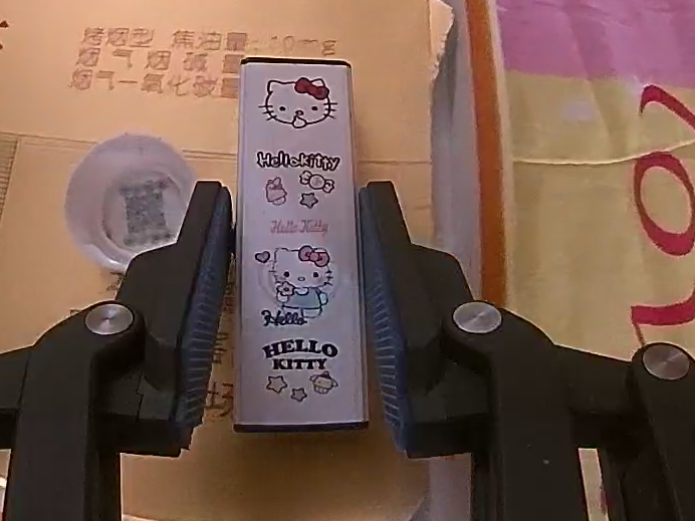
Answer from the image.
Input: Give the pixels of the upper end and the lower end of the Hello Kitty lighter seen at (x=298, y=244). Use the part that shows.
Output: (x=285, y=57) and (x=312, y=430)
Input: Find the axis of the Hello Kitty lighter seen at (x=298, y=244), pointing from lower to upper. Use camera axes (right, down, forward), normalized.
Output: (-0.10, -0.98, 0.19)
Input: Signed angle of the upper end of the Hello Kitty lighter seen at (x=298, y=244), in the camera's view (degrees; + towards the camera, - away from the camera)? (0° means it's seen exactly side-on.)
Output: -14
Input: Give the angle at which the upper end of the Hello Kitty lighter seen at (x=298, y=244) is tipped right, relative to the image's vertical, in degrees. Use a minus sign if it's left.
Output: -4
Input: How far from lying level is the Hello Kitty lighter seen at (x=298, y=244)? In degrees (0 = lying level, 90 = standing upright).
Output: 5 degrees
